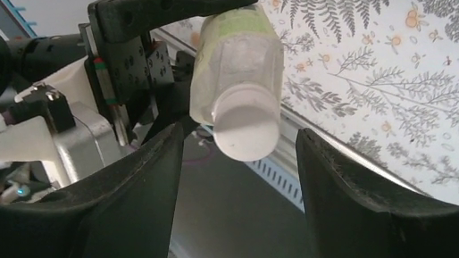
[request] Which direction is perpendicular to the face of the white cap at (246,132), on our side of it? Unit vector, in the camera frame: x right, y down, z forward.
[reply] [-0.09, 0.38, -0.92]
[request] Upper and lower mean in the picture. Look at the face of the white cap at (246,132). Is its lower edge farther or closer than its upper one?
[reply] Farther
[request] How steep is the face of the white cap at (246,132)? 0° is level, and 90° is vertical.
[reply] 44°
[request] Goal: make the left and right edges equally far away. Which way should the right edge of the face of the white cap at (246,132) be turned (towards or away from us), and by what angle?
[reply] Turn it away from us by 2°
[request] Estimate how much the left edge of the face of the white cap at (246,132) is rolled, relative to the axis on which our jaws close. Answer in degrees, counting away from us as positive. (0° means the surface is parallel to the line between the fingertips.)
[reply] 3
